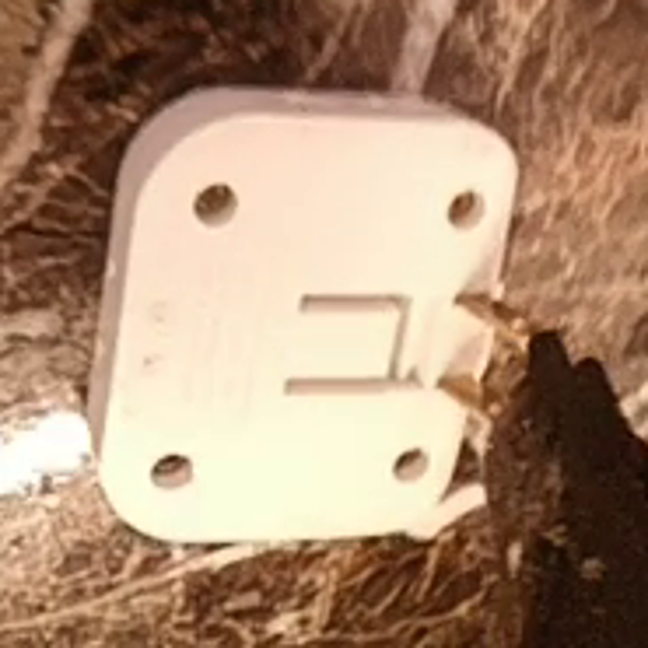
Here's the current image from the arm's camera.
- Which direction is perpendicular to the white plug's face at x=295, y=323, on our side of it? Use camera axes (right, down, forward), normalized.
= x=0.32, y=0.39, z=-0.86
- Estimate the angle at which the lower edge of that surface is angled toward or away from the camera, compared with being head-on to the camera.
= 24 degrees away from the camera
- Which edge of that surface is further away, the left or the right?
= The right edge
